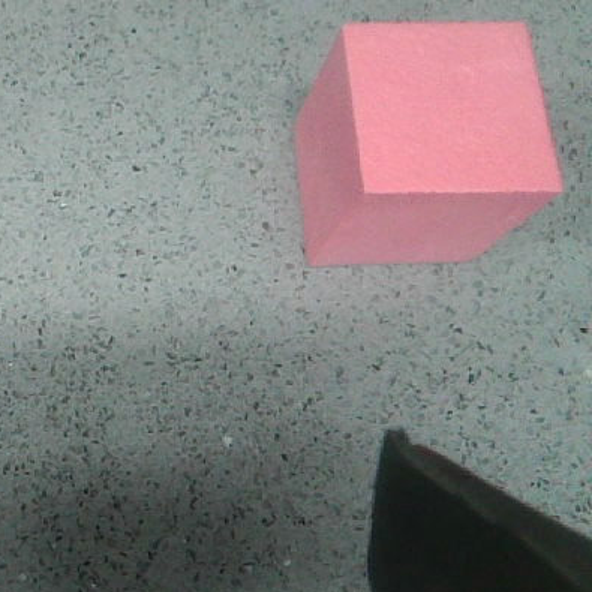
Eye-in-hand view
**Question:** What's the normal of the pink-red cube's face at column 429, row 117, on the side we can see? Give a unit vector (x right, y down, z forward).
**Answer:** (0.25, -0.32, -0.91)

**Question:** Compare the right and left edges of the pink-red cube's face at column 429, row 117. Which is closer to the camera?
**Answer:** Left.

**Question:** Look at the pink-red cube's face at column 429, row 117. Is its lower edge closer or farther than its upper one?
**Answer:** Closer.

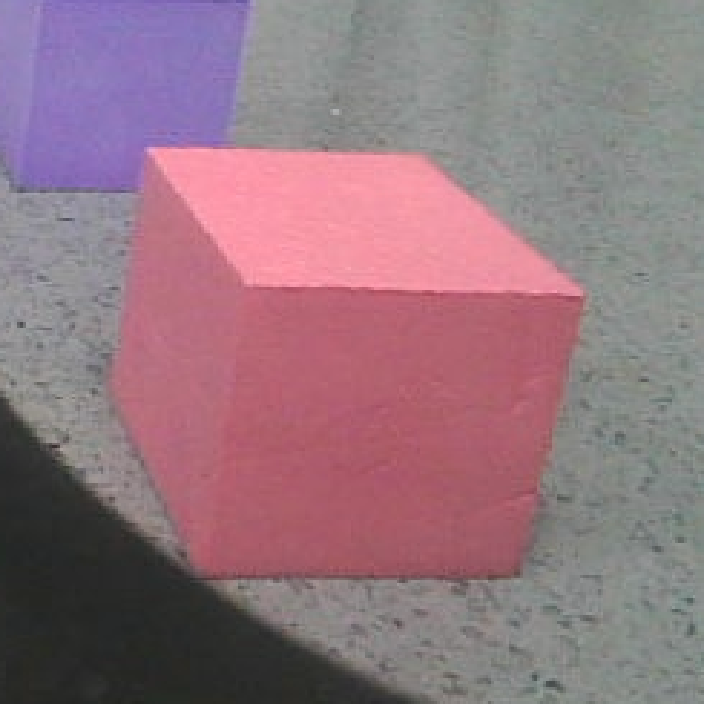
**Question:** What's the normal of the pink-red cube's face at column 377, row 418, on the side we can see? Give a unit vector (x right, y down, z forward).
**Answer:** (0.38, 0.47, -0.79)

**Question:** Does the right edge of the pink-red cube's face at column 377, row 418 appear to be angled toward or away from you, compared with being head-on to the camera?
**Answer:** Away.

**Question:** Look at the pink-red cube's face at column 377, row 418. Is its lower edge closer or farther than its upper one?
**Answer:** Farther.

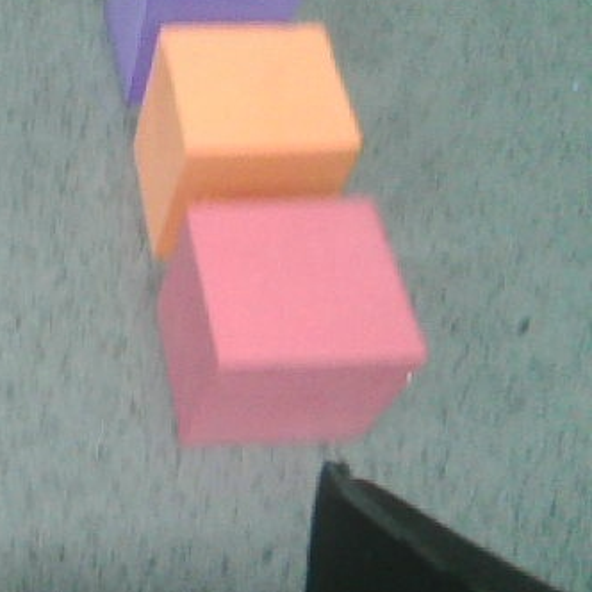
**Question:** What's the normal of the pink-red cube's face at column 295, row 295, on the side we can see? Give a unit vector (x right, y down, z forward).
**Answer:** (0.27, -0.55, -0.79)

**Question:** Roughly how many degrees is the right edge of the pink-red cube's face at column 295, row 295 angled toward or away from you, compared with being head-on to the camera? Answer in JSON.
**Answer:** {"direction": "away", "degrees": 19}

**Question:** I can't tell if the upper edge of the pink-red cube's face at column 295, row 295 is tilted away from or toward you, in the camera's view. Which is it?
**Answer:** Away.

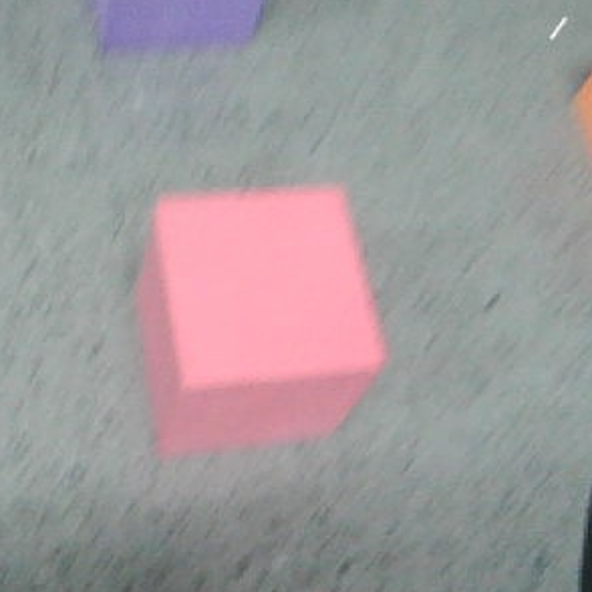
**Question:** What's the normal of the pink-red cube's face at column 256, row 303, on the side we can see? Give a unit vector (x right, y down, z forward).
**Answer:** (0.23, -0.45, -0.86)

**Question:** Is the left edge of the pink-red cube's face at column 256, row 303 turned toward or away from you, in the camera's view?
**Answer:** Toward.

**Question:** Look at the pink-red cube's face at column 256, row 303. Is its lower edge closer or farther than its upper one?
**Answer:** Closer.

